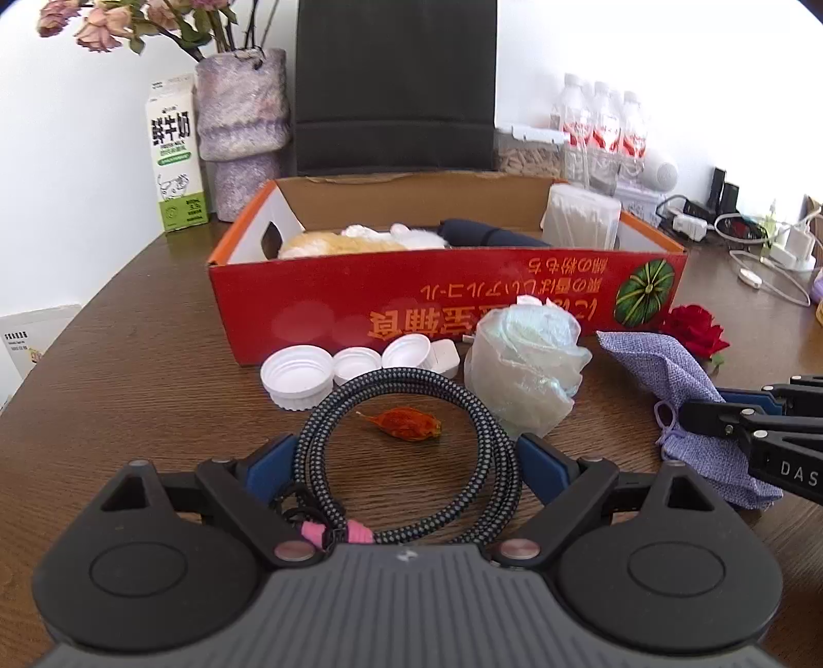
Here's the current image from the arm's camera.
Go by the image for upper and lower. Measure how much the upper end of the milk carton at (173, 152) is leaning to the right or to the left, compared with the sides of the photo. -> left by 7°
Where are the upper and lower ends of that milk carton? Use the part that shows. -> (168, 78) and (185, 227)
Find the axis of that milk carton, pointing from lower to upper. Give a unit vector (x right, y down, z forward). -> x=0.01, y=-0.84, z=-0.55
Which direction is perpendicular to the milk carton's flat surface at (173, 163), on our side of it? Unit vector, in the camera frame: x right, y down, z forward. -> x=0.36, y=0.52, z=-0.78
